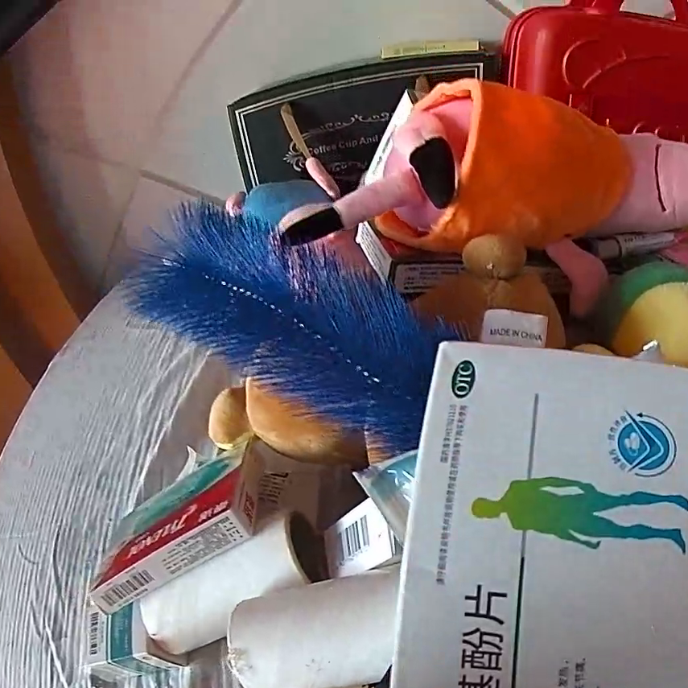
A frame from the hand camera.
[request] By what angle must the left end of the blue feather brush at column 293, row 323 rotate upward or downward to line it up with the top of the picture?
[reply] turn it 31° downward
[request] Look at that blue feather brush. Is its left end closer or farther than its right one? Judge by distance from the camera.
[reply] farther
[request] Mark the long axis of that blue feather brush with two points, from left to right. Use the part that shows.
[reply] column 152, row 240 and column 437, row 413
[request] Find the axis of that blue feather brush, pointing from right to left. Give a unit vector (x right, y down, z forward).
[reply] (-0.76, -0.48, 0.43)
